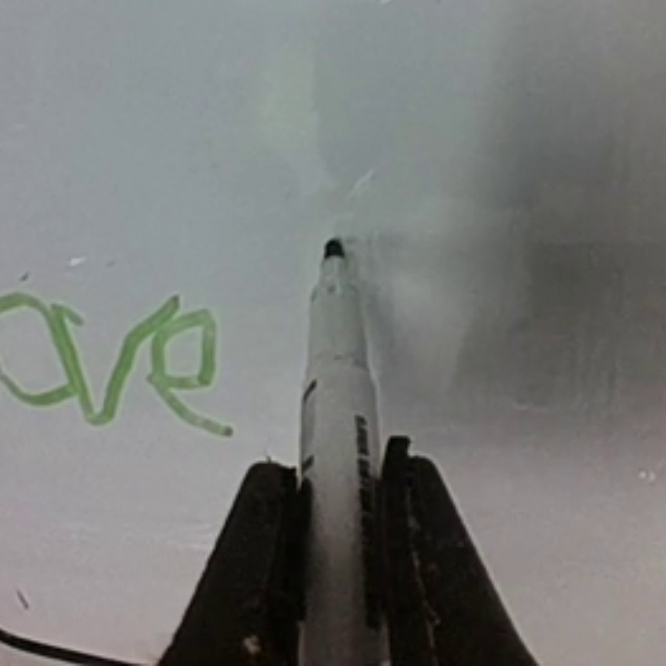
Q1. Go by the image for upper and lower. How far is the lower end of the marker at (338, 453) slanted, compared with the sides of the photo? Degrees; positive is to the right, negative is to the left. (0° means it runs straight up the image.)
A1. 1

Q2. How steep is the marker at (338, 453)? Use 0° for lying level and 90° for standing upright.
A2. 41 degrees.

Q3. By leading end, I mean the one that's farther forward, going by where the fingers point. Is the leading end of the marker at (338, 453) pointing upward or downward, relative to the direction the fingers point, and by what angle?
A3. 18 degrees downward.

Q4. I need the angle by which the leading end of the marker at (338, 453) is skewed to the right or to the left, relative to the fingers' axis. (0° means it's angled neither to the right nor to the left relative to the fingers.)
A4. 0 degrees.

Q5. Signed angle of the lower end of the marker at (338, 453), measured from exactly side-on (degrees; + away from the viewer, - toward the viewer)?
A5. -61

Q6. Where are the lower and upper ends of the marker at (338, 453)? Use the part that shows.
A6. (340, 665) and (336, 241)

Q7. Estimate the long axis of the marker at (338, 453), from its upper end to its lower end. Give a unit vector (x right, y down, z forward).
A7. (0.00, 0.44, -0.90)

